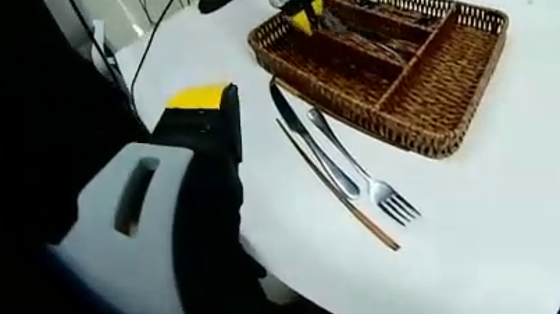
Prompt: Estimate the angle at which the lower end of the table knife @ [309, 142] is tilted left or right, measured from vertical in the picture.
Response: right by 38 degrees

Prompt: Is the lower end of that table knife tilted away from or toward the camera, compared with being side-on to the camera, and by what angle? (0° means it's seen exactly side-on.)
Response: toward the camera by 35 degrees

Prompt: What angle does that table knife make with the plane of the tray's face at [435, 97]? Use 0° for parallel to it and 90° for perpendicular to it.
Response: 1 degree

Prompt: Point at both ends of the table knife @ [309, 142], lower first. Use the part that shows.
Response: [357, 197] and [266, 82]

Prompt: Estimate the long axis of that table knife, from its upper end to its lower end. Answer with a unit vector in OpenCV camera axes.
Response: [0.42, 0.72, -0.55]

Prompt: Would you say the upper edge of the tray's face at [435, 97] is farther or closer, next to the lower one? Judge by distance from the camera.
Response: farther

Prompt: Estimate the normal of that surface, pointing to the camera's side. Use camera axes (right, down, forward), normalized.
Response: [-0.33, -0.42, -0.84]

